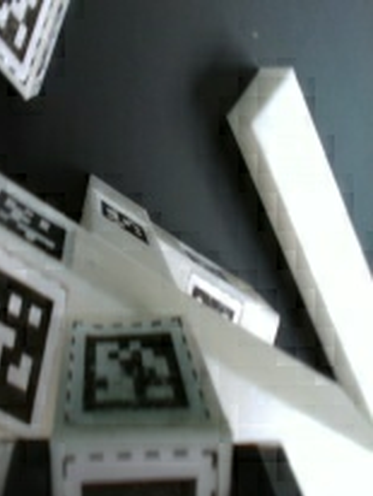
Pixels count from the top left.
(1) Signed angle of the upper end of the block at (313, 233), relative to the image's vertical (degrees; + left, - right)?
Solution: 18
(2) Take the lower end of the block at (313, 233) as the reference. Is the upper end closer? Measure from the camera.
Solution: Yes
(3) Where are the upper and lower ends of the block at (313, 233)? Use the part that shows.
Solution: (259, 72) and (371, 411)
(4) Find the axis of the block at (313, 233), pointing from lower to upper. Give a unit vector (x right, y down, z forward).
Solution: (-0.53, -0.75, -0.39)
